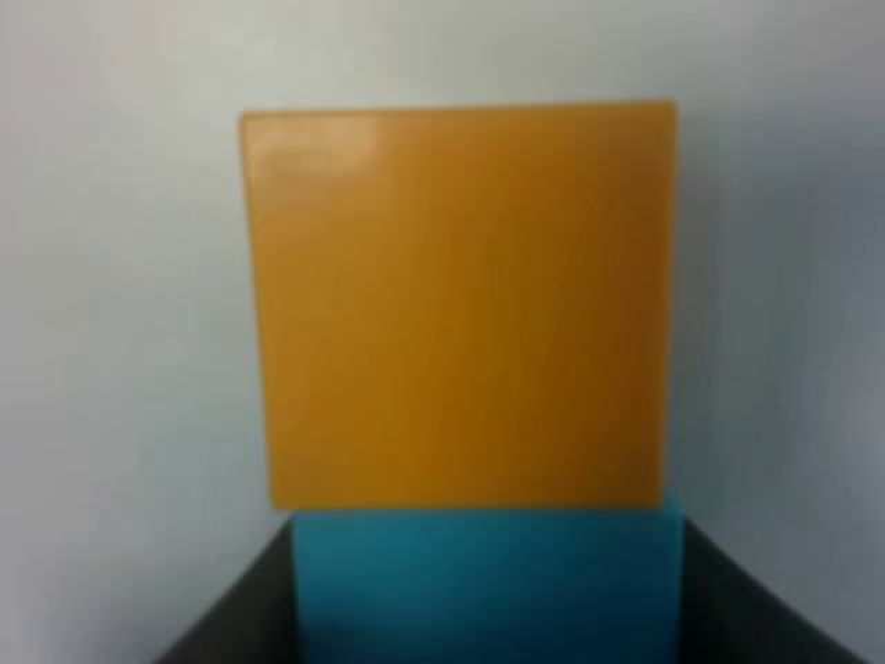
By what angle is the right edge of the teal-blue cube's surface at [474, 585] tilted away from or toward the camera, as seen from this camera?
toward by 1 degree
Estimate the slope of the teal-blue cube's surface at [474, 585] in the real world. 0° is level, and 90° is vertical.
3 degrees
